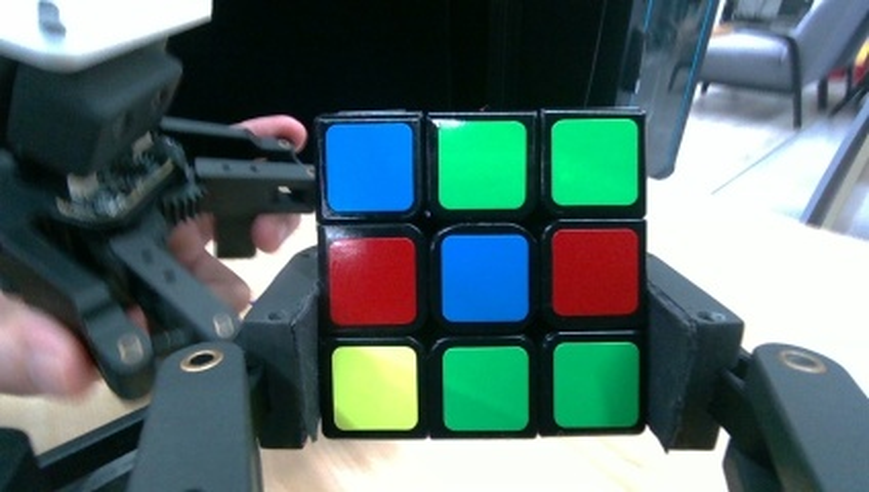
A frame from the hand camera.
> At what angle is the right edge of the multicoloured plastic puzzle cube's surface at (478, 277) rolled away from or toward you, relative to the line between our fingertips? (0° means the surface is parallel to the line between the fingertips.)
0 deg
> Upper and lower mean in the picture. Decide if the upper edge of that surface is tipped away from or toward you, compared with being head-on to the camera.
Toward me
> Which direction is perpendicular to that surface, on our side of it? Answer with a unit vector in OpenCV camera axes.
[0.00, 0.08, -1.00]
